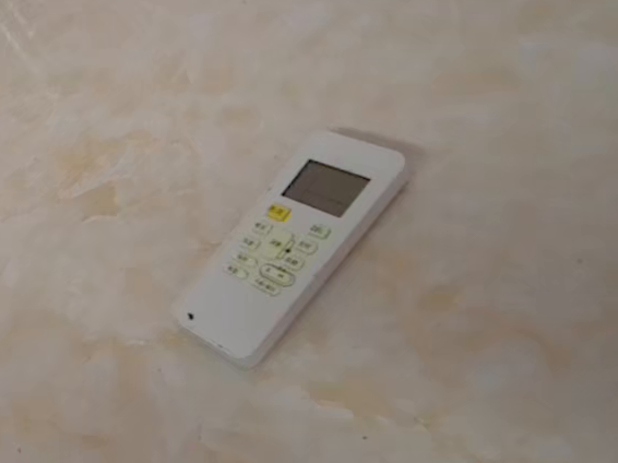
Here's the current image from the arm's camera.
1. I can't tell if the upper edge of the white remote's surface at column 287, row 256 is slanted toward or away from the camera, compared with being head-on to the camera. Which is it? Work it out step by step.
Normal (right, down, forward): (-0.24, -0.54, -0.81)
Result: away from the camera
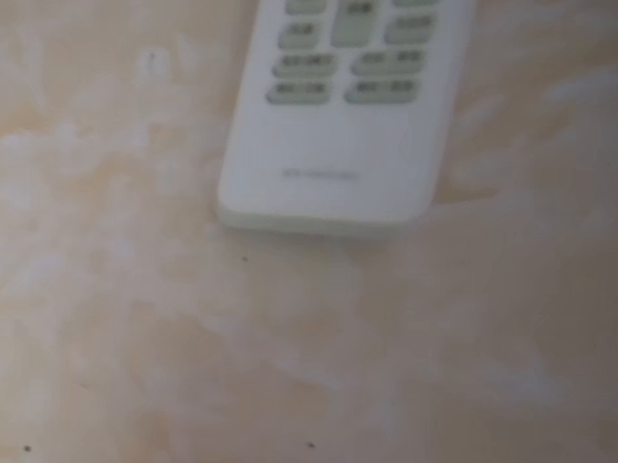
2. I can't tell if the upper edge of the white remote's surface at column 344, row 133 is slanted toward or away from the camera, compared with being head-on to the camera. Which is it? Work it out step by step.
Normal (right, down, forward): (0.20, -0.34, -0.92)
Result: away from the camera
